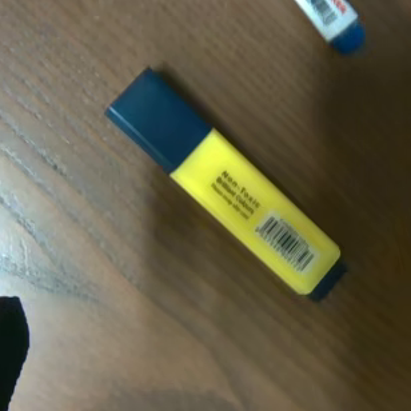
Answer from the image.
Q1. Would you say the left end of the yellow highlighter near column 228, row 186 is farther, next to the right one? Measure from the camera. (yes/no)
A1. No.

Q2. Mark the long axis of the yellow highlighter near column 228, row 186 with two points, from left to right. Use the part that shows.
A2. column 125, row 90 and column 333, row 285

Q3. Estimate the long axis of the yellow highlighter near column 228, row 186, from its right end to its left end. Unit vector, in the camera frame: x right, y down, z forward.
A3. [-0.72, -0.65, -0.25]

